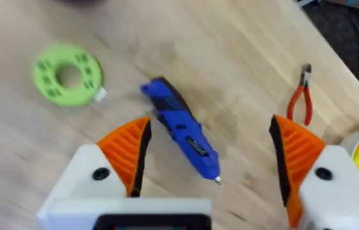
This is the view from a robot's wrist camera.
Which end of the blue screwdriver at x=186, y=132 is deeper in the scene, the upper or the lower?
the lower end
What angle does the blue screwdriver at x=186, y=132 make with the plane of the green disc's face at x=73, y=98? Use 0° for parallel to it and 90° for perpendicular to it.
3°
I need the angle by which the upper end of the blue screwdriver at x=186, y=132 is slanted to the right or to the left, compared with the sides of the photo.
to the left by 32°
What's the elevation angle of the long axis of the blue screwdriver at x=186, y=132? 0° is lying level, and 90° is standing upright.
3°
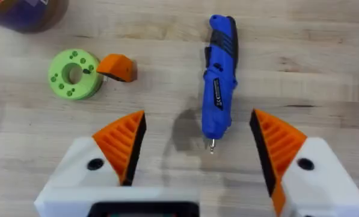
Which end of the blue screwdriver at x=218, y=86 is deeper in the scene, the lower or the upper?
the upper end
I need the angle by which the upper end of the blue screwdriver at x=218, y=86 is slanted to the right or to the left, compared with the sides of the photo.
to the right by 7°
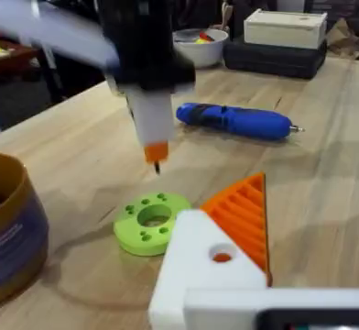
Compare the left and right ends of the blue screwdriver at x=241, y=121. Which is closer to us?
the right end
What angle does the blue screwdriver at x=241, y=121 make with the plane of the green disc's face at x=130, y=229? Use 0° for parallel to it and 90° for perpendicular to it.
1°
